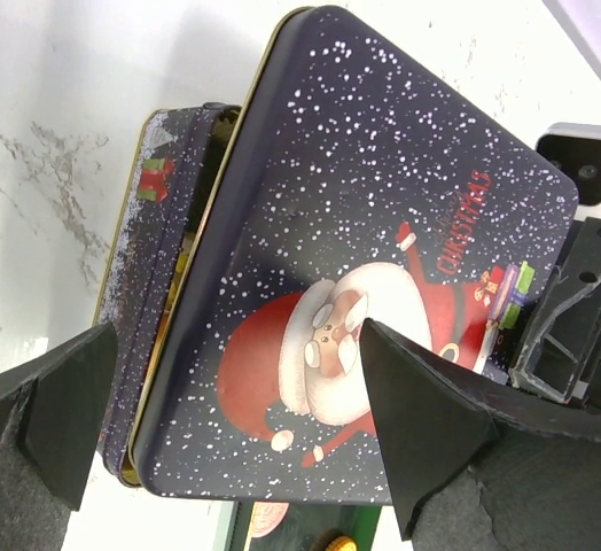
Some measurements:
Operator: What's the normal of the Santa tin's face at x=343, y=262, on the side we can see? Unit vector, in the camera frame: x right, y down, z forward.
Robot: [0.52, 0.28, -0.81]
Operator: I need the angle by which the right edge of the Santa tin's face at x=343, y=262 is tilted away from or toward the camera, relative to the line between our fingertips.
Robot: 24 deg away
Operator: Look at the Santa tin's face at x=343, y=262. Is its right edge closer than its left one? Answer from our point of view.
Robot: no
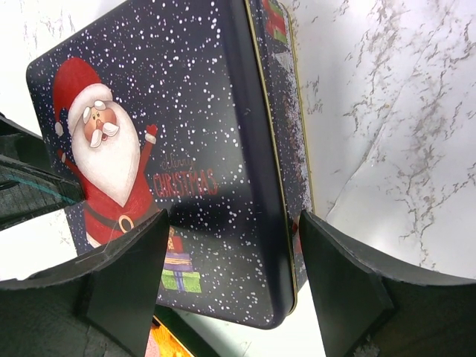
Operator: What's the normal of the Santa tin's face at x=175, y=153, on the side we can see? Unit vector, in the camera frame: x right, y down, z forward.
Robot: [-0.51, 0.22, -0.83]
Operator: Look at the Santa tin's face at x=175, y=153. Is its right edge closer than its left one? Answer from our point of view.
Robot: yes
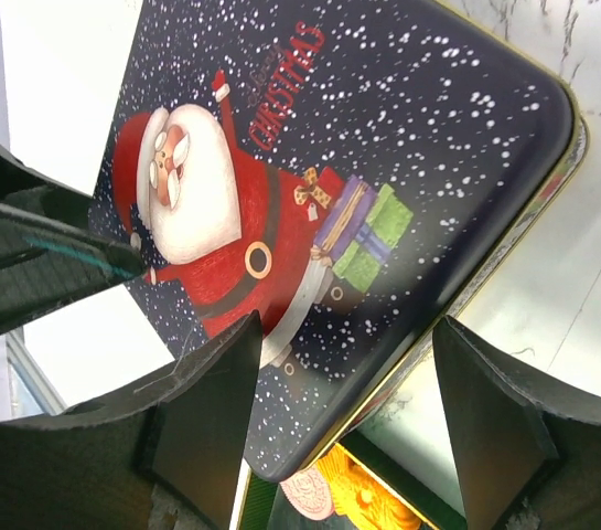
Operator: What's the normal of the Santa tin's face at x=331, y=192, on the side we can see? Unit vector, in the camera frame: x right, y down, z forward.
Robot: [-0.65, 0.11, -0.75]
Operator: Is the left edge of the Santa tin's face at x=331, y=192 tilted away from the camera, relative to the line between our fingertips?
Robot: yes
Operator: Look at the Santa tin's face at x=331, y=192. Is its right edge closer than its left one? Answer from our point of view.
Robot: yes
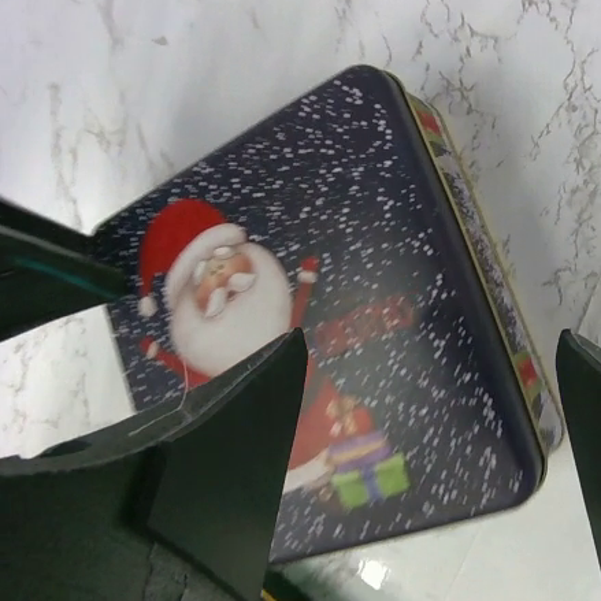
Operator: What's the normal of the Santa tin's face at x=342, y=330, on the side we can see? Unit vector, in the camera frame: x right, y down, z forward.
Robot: [-0.56, 0.05, -0.83]
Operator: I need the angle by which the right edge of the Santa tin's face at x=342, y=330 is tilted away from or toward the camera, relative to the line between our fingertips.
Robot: 20 deg toward
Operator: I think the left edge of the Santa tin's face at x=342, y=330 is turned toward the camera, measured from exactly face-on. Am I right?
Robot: no
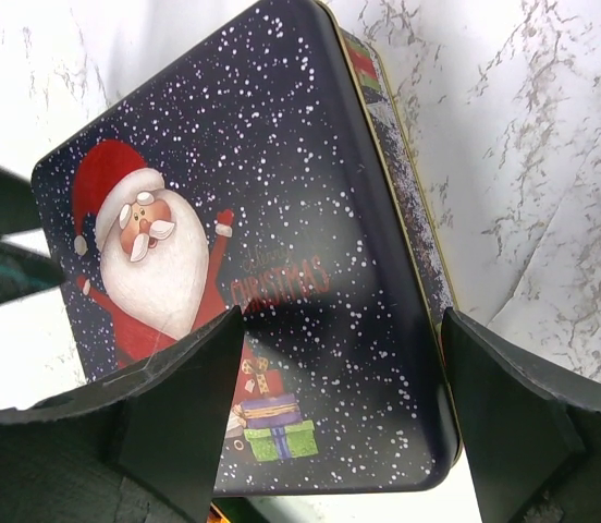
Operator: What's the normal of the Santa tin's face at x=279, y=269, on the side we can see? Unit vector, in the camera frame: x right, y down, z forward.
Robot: [-0.52, 0.12, -0.84]
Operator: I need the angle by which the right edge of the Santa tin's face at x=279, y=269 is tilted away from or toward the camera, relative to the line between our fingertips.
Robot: 26 deg toward
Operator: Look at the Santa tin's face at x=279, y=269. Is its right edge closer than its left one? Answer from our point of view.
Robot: yes
